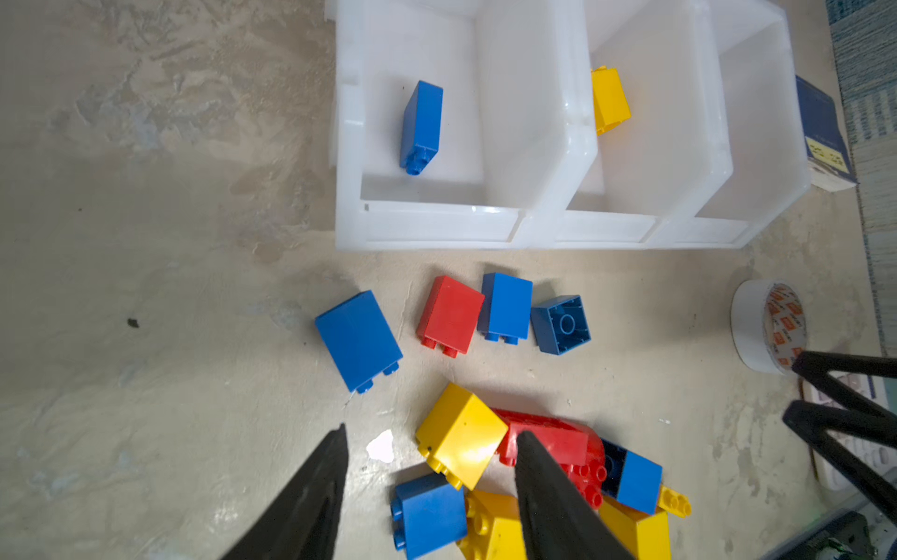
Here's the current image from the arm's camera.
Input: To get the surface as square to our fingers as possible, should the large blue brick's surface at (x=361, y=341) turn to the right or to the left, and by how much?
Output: Turn it left by 23 deg
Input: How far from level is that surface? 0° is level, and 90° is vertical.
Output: 1 deg
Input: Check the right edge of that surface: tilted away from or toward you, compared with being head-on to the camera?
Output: Away
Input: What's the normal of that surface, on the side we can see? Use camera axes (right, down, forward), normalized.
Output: [0.40, -0.06, -0.92]
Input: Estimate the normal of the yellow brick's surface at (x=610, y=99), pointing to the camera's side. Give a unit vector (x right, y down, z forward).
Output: [0.35, -0.05, -0.93]
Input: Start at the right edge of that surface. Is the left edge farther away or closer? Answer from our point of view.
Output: Closer
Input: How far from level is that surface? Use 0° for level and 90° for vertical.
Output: 3 deg
